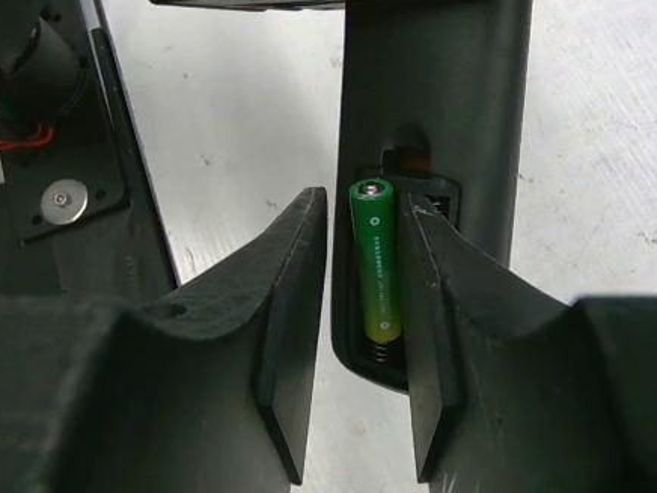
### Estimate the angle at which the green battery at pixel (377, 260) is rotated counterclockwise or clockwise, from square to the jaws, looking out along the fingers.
CCW by 6 deg

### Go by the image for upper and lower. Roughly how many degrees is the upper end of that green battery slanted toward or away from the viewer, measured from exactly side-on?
toward by 24 deg

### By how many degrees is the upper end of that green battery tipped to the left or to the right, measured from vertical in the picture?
left by 4 deg

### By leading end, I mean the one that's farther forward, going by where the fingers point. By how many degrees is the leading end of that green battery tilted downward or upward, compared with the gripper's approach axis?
up by 52 deg

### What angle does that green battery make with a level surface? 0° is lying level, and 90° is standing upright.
35 deg

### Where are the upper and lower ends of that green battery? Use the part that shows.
(371, 179) and (384, 345)

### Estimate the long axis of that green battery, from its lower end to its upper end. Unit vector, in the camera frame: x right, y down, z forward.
(-0.09, -0.92, -0.37)

